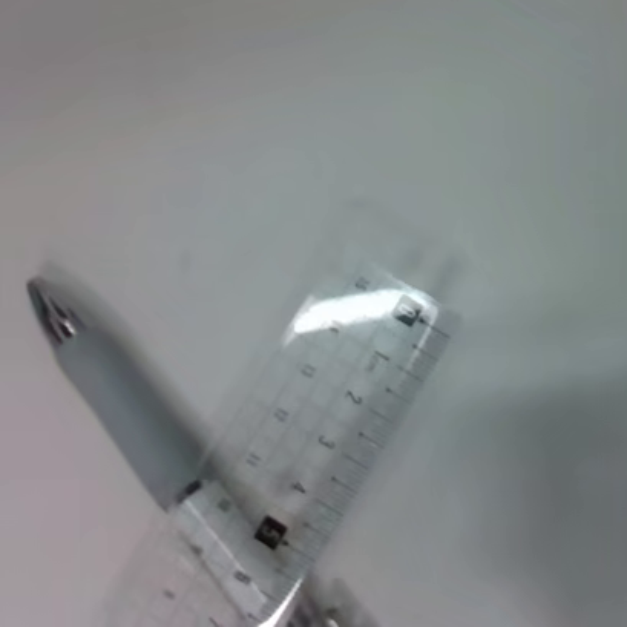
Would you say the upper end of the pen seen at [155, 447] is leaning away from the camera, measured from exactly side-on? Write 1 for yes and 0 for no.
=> 1
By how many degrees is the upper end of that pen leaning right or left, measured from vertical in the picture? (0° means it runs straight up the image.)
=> Left by 35°
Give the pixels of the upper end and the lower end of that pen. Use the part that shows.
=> [36, 277] and [272, 613]
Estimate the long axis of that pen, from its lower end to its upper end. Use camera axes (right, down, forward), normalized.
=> [-0.58, -0.79, 0.21]
